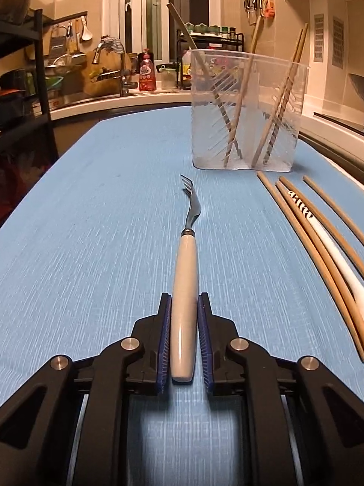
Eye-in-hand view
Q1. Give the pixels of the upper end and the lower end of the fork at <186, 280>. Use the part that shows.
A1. <195, 176> and <177, 383>

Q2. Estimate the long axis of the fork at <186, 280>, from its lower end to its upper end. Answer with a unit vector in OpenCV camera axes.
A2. [0.08, -0.60, 0.80]

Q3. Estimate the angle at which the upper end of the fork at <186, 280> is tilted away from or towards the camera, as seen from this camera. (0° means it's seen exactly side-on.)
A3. 57° away from the camera

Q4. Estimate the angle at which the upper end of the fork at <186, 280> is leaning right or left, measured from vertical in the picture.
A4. 5° right

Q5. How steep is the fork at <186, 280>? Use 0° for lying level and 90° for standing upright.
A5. 4°

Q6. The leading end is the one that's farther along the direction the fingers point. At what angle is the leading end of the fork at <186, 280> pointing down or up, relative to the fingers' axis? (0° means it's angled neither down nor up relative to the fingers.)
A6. 21° up

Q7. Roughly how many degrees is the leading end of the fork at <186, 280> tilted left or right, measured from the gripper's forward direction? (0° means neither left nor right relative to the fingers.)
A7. 5° right

